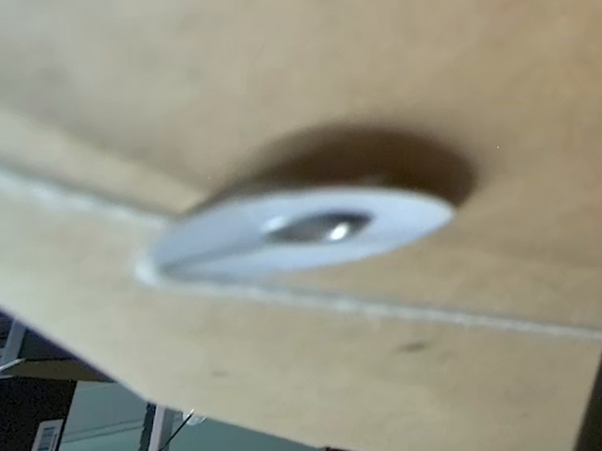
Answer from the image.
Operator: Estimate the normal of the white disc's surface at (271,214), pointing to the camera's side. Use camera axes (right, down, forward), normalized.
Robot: [-0.21, 0.89, -0.40]
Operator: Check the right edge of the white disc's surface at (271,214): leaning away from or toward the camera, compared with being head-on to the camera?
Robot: toward
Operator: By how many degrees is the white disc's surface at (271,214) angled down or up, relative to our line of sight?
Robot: down by 65°
